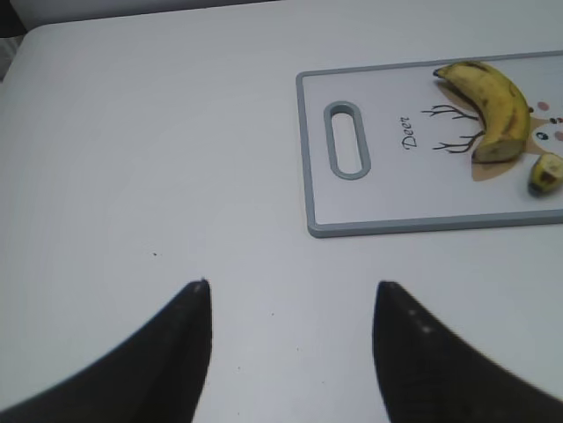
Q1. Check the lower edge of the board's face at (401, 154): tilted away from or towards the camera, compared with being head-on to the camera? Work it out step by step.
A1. Normal (right, down, forward): x=-0.09, y=-0.56, z=-0.82
Result: Towards.

